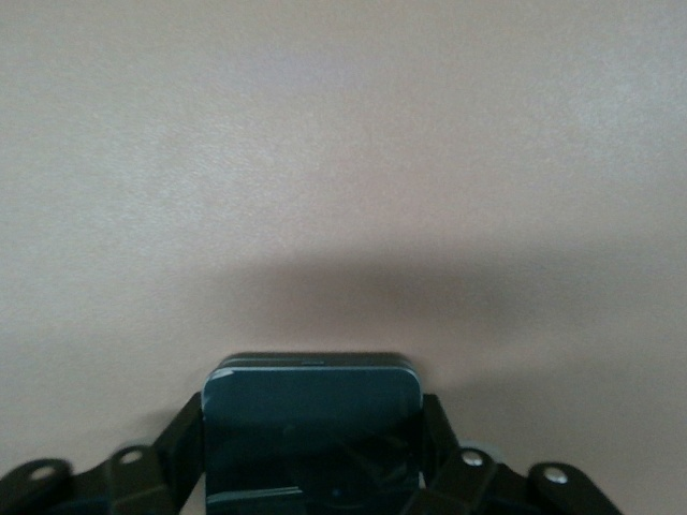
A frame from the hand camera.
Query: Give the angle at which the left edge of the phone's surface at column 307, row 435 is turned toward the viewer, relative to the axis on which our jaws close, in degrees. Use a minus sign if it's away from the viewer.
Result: 3
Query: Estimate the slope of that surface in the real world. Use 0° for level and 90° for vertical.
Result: 2 degrees
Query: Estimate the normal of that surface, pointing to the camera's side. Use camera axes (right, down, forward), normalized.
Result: x=0.06, y=0.03, z=-1.00
